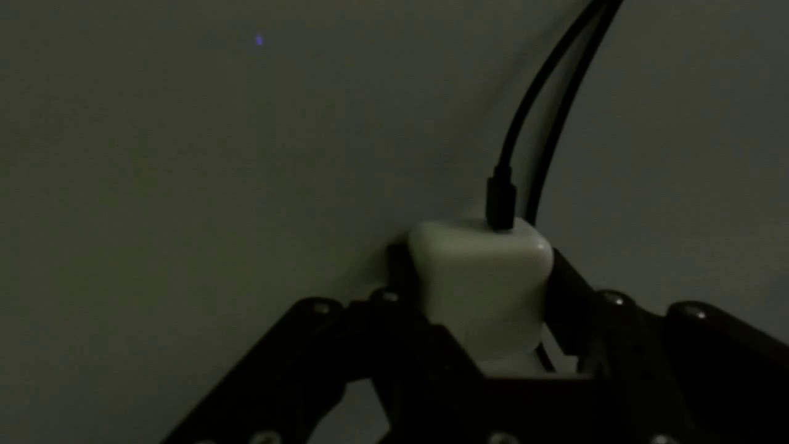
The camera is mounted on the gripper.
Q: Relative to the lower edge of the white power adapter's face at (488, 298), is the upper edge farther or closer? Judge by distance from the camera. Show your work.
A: Normal (right, down, forward): (0.12, 0.29, -0.95)
Result: closer
